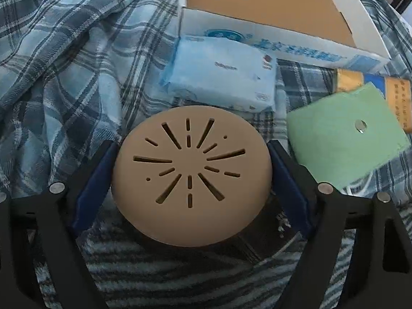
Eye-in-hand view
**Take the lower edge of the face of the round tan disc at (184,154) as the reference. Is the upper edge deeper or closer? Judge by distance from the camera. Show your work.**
Normal (right, down, forward): (-0.02, -0.51, -0.86)
Result: Deeper

